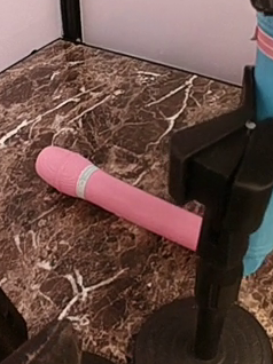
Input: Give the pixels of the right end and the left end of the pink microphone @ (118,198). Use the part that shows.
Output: (201,236) and (38,156)
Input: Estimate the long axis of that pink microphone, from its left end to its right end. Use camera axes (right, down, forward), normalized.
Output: [0.87, 0.40, -0.30]
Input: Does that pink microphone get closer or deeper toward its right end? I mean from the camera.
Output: closer
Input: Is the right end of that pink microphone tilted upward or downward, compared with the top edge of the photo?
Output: down
